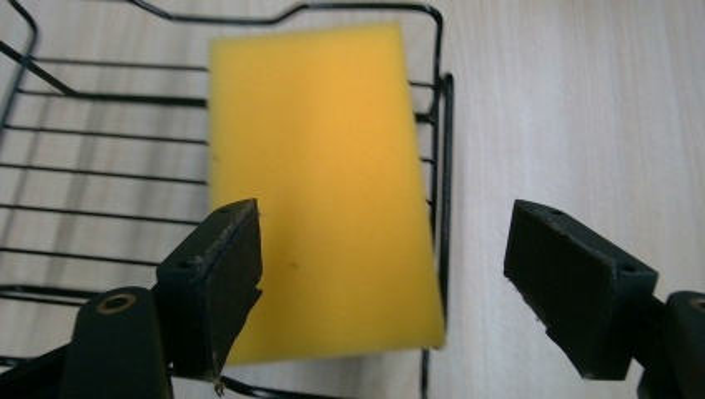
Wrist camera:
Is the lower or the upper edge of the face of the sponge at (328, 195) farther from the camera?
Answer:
upper
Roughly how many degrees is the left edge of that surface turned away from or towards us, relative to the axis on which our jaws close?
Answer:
3 degrees away
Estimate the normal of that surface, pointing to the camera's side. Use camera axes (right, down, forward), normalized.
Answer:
x=-0.06, y=-0.21, z=-0.97
